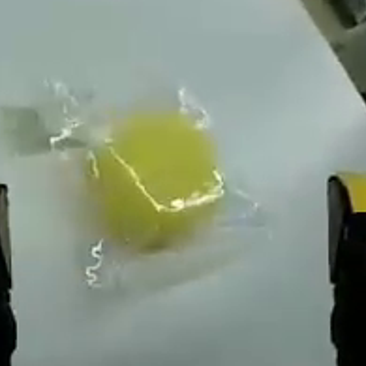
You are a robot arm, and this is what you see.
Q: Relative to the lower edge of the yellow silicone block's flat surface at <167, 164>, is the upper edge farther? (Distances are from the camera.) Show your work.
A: Normal (right, down, forward): (0.56, -0.37, -0.74)
Result: Yep.
